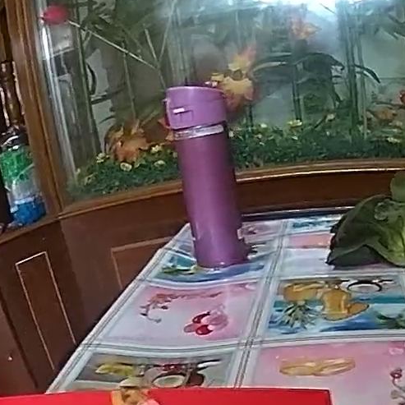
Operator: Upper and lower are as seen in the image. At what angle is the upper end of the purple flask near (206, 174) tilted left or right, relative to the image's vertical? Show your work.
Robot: Ends: upper (191, 83); lower (222, 266)
Result: 10° left.
